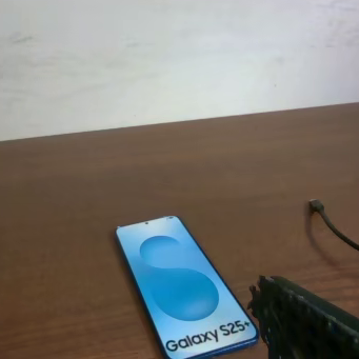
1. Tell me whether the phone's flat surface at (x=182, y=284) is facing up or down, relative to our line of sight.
up
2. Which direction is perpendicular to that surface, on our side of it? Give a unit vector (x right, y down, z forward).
(0.03, -0.82, -0.57)
